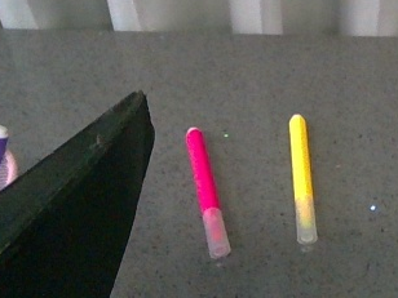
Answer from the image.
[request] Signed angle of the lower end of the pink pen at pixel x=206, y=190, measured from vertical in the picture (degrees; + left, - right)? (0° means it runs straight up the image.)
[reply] -12
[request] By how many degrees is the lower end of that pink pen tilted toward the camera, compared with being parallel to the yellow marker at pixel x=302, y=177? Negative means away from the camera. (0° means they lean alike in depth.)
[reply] 6
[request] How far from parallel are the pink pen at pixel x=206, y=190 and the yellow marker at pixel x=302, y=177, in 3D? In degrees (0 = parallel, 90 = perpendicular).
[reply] 15°.
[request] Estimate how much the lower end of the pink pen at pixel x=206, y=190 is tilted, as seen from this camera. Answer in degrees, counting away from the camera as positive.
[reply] -38
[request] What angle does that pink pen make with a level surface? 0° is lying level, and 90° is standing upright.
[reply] 3°.
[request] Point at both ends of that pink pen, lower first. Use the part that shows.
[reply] x=221, y=257 and x=192, y=127
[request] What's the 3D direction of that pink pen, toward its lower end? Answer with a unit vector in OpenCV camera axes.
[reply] (0.18, 0.72, -0.67)
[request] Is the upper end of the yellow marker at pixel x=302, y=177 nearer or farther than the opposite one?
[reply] Farther.
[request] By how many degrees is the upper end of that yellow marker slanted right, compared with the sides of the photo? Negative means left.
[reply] -5
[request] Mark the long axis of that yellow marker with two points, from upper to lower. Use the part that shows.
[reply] x=296, y=115 and x=308, y=243
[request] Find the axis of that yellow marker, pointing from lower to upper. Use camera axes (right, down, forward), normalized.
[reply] (0.05, -0.82, 0.58)
